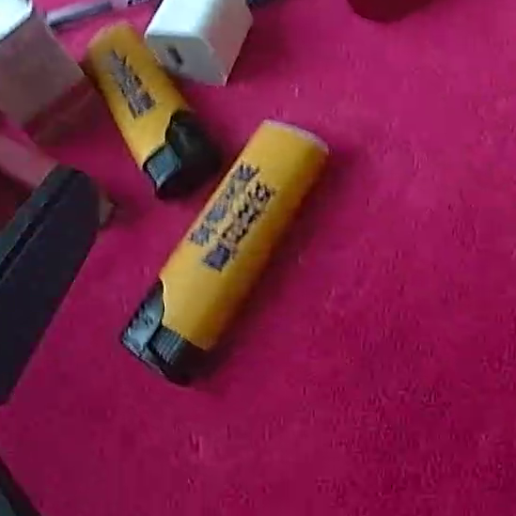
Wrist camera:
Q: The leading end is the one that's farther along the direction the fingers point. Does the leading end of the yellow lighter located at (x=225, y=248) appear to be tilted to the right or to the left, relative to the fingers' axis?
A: Right
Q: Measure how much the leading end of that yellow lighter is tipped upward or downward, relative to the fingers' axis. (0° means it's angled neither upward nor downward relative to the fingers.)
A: 35° up
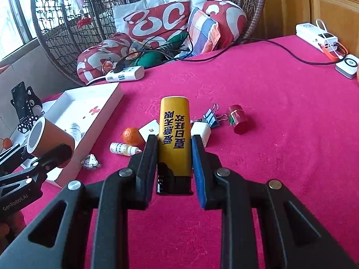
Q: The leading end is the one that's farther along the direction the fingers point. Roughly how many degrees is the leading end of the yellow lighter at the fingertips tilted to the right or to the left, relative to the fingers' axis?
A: 1° right
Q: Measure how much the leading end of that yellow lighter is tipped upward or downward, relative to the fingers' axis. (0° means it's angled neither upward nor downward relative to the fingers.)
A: 36° up
